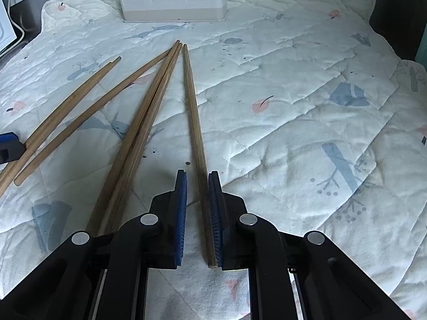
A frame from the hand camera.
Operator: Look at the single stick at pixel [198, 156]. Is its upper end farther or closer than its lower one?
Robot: farther
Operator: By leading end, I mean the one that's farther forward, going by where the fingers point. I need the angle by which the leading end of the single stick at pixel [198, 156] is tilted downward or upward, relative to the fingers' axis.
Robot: 30° up
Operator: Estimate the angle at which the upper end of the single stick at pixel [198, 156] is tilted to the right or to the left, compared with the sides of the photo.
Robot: 7° left
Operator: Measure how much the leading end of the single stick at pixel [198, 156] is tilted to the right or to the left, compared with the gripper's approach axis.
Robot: 6° left
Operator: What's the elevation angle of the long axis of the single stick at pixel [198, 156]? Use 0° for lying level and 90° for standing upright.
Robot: 0°
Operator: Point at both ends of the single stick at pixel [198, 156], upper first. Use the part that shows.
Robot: [184, 44] and [213, 267]
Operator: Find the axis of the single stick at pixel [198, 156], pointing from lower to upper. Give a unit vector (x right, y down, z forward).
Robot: x=-0.14, y=-0.82, z=0.56
